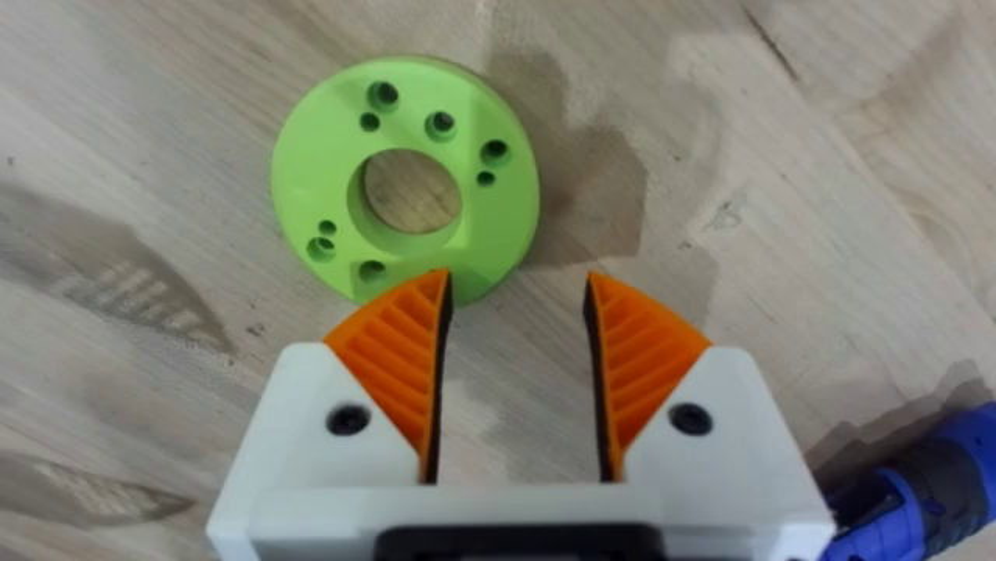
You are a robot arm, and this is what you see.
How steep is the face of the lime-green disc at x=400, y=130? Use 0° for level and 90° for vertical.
1°
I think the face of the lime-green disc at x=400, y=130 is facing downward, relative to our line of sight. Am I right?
Yep
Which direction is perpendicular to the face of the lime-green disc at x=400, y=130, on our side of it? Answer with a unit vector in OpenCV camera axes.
[-0.02, 0.50, -0.87]
